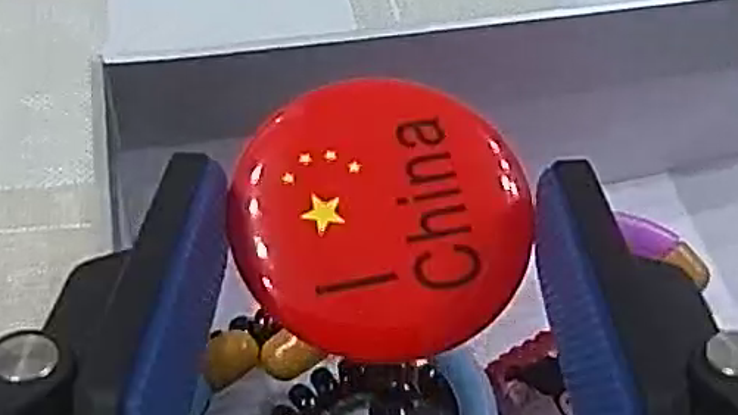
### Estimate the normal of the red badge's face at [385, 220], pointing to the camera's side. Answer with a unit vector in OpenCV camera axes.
[-0.02, -0.40, -0.92]

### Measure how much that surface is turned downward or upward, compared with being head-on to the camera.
23° upward

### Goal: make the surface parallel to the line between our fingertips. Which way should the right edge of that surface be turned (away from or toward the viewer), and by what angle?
turn it 2° away from the viewer

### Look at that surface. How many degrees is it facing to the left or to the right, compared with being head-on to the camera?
1° to the left

